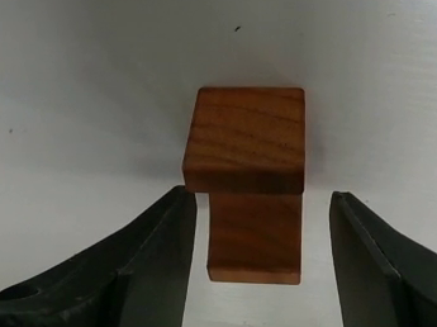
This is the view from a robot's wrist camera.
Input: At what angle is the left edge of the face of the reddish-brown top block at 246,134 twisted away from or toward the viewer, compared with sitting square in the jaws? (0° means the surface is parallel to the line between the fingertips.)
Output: 3 degrees away
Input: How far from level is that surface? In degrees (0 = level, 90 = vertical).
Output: 82 degrees
